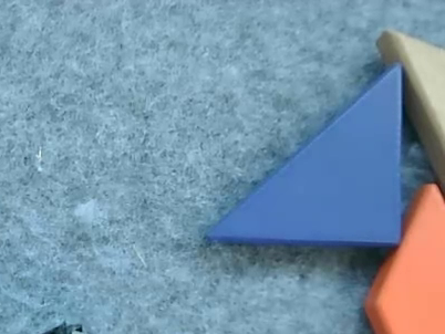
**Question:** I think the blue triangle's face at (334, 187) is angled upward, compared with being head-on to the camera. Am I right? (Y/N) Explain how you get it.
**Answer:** Normal (right, down, forward): (0.09, -0.27, -0.96)
Result: Y

